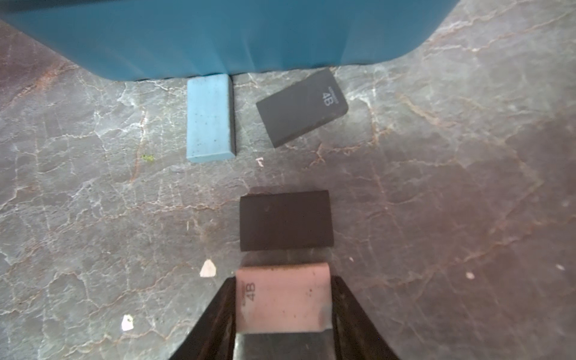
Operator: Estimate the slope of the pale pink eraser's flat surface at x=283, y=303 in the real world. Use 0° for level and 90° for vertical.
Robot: 3 degrees.
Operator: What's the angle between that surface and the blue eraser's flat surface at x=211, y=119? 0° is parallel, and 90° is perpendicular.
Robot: 3 degrees.
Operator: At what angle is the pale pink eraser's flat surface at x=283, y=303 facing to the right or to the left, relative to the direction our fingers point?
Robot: 3 degrees left.
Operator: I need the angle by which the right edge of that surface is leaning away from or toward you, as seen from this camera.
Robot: 3 degrees toward.
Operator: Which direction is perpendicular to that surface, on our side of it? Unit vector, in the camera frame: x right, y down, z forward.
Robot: [-0.03, -0.16, -0.99]
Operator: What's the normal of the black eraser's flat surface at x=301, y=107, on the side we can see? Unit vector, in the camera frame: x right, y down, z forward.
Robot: [-0.08, -0.14, -0.99]
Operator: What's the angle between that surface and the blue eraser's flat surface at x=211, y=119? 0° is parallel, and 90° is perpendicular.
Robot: 2 degrees.
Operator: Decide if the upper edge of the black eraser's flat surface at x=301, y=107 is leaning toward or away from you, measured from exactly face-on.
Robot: Away.
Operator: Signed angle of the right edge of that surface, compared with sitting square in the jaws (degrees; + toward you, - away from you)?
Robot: 5
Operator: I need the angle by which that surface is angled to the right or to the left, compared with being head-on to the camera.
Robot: 1 degree left.
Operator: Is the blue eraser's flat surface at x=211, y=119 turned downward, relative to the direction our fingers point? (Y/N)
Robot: N
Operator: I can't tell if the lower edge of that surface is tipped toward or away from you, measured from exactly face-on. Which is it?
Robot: Toward.
